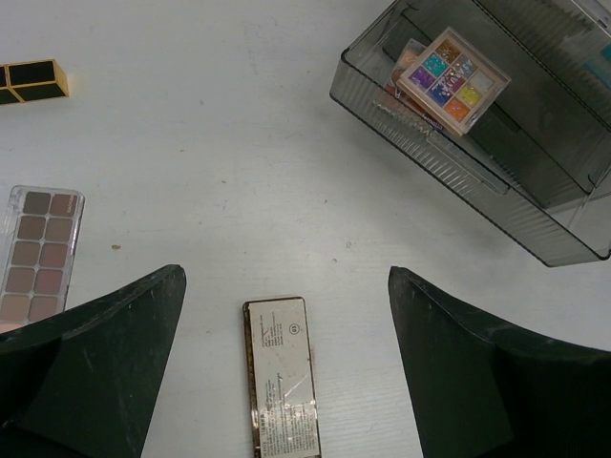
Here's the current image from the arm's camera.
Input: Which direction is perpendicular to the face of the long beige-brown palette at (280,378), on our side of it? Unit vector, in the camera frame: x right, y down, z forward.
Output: x=0.20, y=-0.24, z=-0.95
